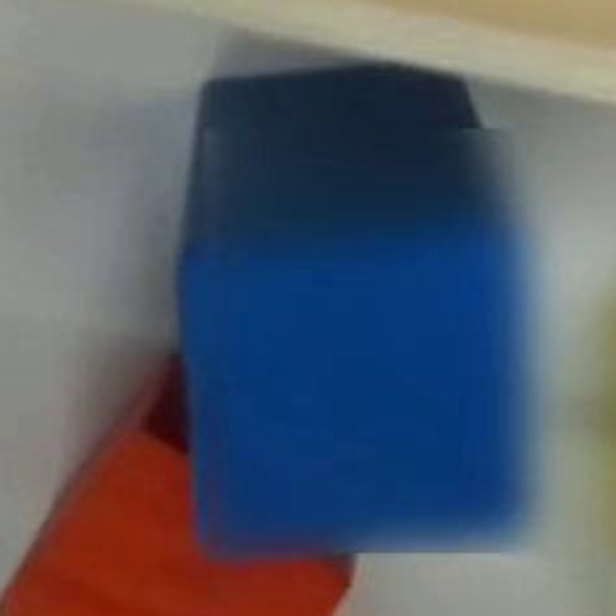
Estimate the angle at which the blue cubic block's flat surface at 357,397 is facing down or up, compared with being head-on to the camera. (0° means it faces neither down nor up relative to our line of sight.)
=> down by 20 deg
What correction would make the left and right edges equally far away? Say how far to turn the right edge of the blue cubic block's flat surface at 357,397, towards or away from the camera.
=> turn it away from the camera by 1 deg
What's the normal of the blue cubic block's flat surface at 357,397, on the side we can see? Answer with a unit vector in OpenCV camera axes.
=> x=-0.04, y=0.30, z=-0.95
